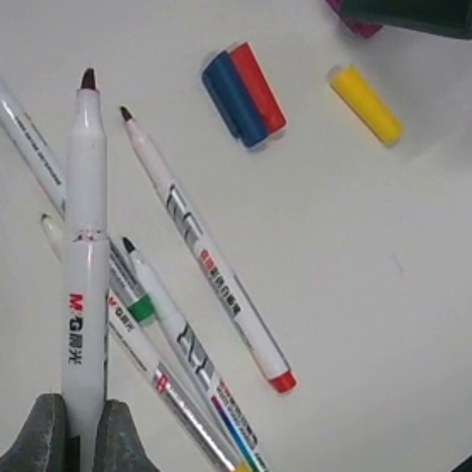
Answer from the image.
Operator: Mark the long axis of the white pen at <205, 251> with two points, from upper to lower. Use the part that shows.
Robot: <120, 108> and <288, 391>
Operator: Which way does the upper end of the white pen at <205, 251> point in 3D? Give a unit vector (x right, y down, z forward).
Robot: (-0.51, -0.86, 0.01)
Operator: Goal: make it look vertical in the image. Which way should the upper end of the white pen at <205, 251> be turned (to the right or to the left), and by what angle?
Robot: turn it right by 31 degrees
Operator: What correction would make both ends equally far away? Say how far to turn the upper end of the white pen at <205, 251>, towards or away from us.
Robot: turn it towards us by 1 degree
